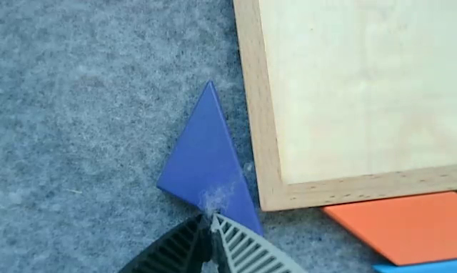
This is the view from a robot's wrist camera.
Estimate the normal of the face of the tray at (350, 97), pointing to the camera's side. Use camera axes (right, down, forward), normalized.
[-0.04, -0.21, -0.98]
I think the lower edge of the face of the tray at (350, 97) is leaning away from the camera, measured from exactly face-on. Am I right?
No
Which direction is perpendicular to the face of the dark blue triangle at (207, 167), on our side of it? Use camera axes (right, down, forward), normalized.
[-0.05, -0.19, -0.98]
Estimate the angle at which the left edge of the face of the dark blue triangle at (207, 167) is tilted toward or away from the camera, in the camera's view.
Away by 7°
